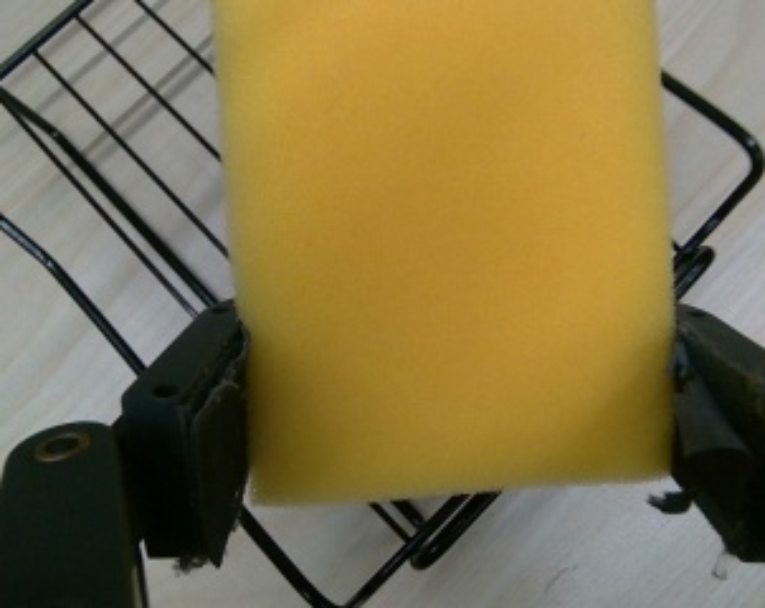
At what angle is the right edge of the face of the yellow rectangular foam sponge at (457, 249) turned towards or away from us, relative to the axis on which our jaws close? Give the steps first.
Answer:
Normal (right, down, forward): (-0.06, 0.03, -1.00)
Line between the fingertips: (1.00, 0.01, -0.04)
Result: Towards by 1°
